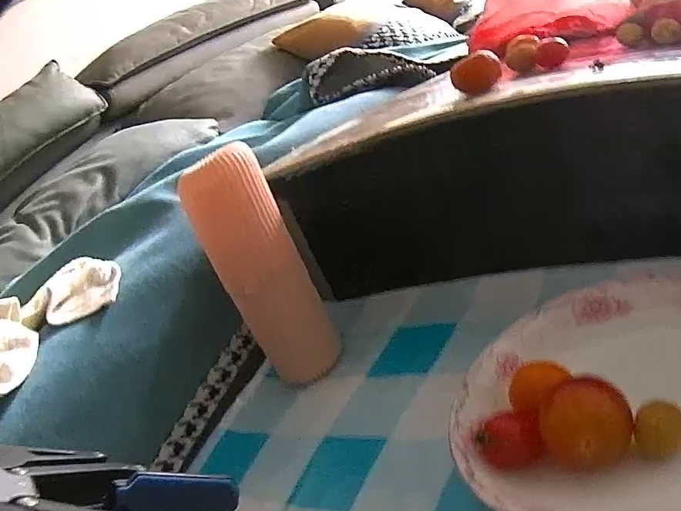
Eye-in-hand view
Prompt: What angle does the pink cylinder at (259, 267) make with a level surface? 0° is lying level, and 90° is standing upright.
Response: 86°

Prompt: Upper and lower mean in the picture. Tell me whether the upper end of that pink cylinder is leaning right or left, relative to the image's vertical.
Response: Left

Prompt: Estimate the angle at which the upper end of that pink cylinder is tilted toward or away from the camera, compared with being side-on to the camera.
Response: 17° toward the camera

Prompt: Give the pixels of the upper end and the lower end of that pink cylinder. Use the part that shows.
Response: (206, 156) and (319, 377)

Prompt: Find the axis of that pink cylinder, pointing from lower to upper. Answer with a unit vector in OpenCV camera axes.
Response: (-0.41, -0.85, -0.33)

